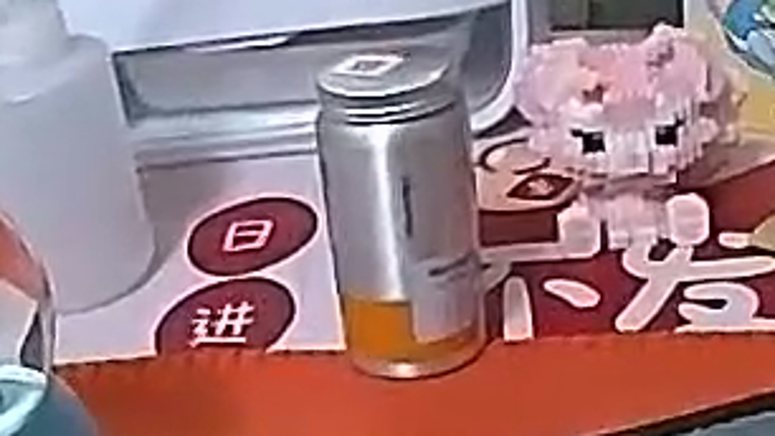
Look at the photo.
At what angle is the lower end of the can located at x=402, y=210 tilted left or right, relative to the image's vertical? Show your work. Ends: lower x=425, y=376; upper x=380, y=45
Result: Right by 8°.
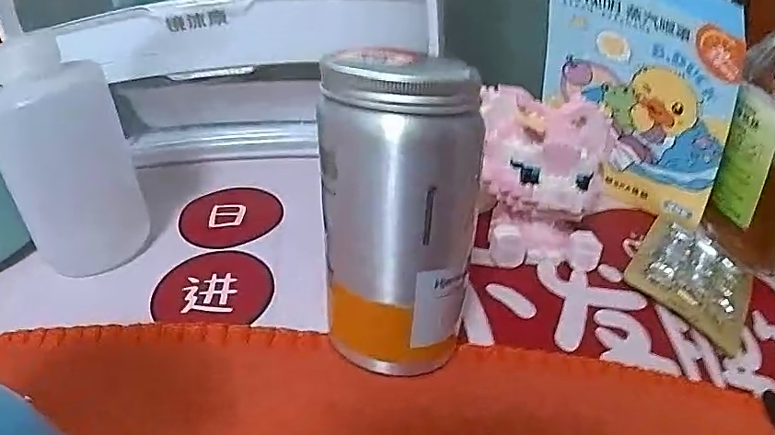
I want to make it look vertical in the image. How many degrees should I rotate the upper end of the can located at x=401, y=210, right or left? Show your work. Ends: upper x=403, y=49; lower x=387, y=374
Result: Turn it left by 3°.
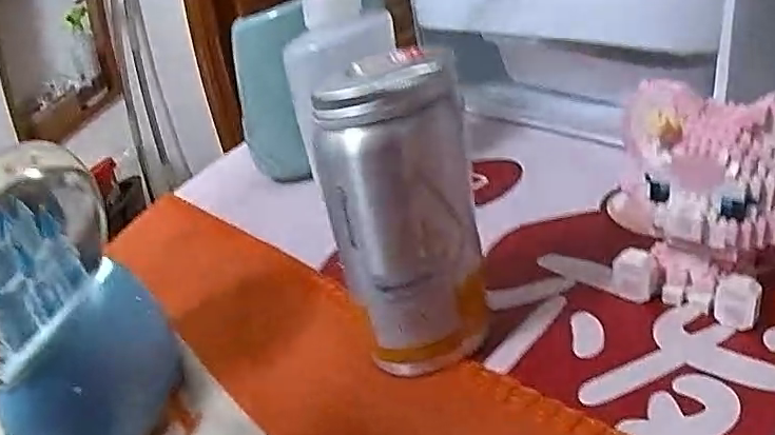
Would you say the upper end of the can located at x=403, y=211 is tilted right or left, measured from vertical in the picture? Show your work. Ends: upper x=380, y=54; lower x=439, y=368
Result: Left.
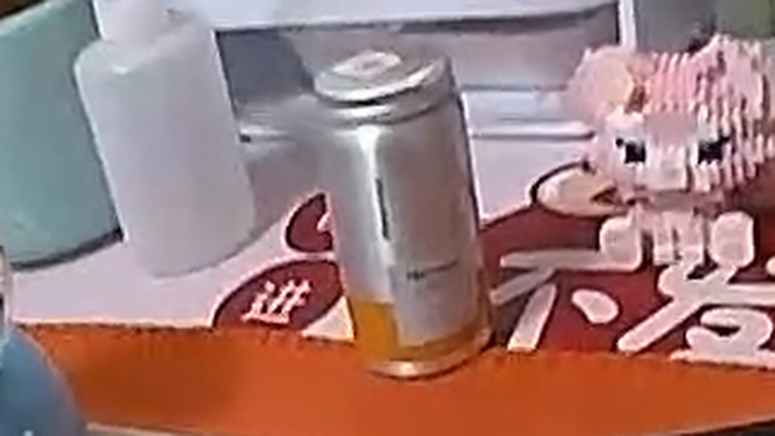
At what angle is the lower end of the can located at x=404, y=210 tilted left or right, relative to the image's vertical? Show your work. Ends: lower x=423, y=376; upper x=387, y=45
Result: Right by 6°.
